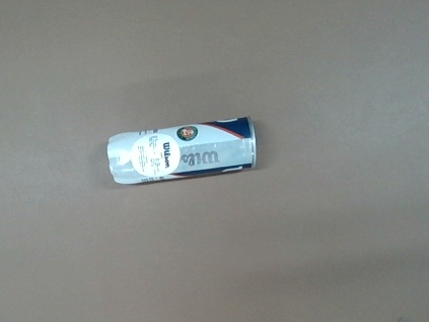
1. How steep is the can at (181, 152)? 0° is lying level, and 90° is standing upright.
0°
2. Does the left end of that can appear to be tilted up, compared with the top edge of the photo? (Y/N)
N
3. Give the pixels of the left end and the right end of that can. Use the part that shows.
(109, 166) and (255, 139)
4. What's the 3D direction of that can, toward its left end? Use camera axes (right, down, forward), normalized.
x=-0.98, y=0.17, z=-0.08
